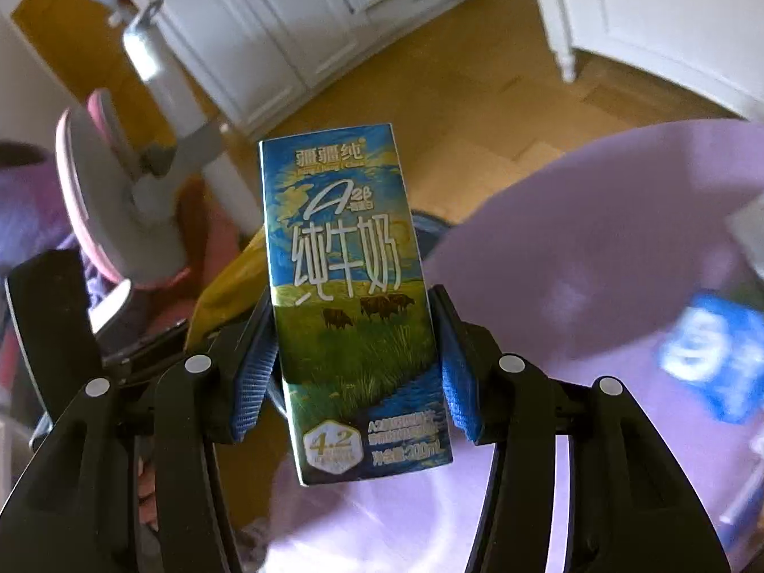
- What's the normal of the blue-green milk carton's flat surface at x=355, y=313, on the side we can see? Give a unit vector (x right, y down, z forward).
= (0.09, -0.17, -0.98)
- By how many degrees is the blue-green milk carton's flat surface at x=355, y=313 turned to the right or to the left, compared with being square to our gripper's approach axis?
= 0°.
